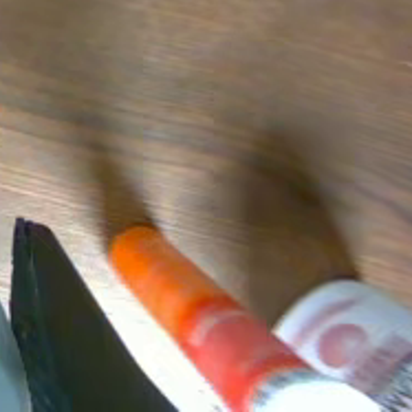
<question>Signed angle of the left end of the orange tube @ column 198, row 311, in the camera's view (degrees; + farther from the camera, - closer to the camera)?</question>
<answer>57</answer>
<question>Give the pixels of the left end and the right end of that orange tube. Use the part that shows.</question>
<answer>column 118, row 235 and column 290, row 400</answer>
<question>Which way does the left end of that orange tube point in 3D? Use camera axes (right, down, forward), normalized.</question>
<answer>(-0.42, -0.27, 0.86)</answer>
